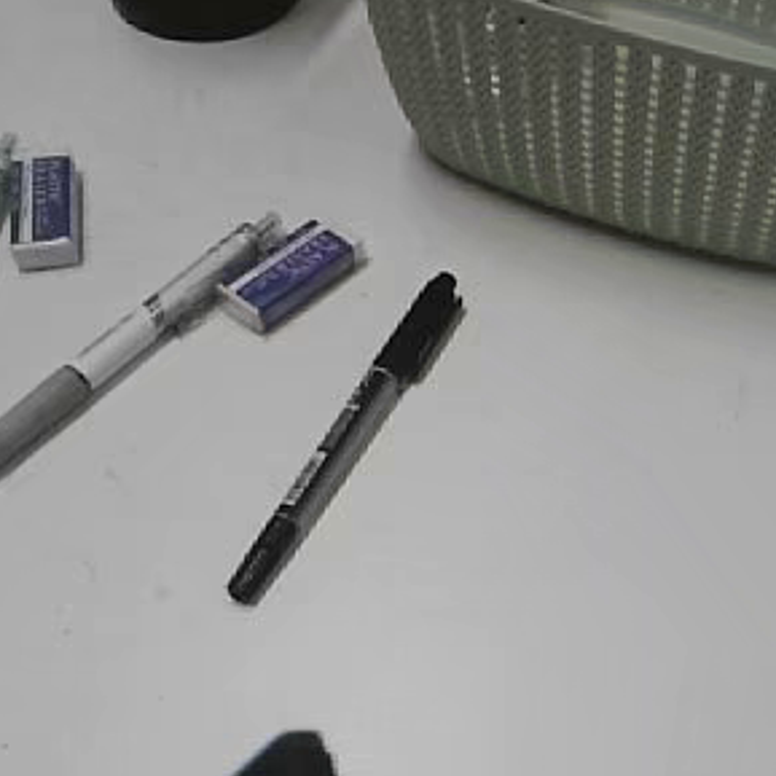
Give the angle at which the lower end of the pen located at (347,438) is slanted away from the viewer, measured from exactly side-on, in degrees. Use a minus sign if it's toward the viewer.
-30
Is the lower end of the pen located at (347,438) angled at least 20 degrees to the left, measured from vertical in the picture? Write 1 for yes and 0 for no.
1
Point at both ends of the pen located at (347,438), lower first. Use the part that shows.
(236,600) and (455,278)
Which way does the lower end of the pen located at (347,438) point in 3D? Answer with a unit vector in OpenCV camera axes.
[-0.48, 0.71, -0.53]
